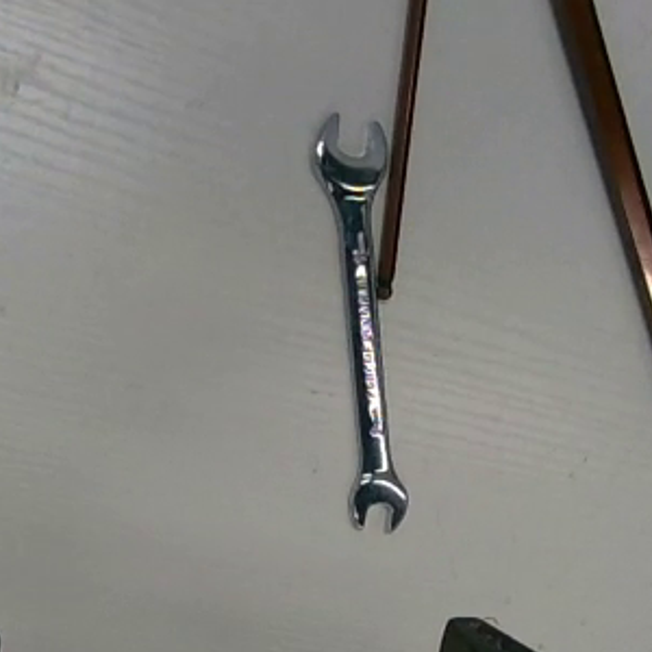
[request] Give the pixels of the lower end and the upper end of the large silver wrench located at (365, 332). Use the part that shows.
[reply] (381, 532) and (346, 113)
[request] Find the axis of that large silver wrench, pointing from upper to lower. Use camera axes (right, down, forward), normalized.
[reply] (0.11, 0.99, 0.04)
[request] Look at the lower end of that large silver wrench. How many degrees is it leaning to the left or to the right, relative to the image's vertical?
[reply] 5 degrees to the right
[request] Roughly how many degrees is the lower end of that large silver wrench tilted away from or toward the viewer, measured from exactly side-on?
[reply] 3 degrees away from the viewer
